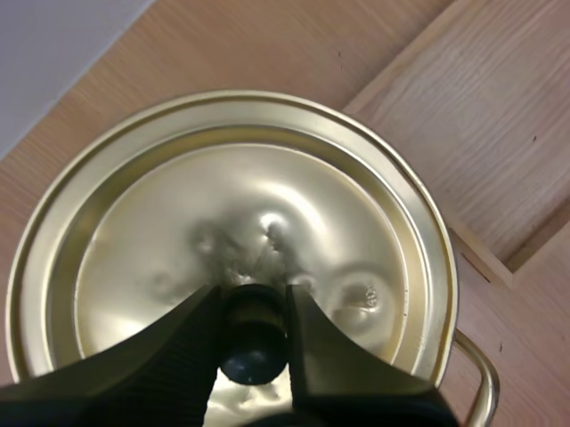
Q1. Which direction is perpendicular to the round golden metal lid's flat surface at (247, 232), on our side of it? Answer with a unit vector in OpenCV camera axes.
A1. x=0.03, y=0.16, z=-0.99

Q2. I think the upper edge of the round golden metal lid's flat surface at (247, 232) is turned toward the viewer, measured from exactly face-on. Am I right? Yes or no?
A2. Yes.

